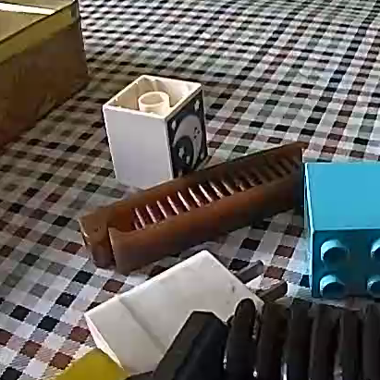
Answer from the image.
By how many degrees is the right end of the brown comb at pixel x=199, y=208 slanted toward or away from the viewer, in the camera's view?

17 deg away from the viewer

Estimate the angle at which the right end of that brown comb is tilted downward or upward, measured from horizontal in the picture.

22 deg upward

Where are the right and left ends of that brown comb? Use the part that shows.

x=311, y=163 and x=89, y=254

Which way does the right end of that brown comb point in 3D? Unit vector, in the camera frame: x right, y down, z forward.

(0.90, -0.35, 0.28)

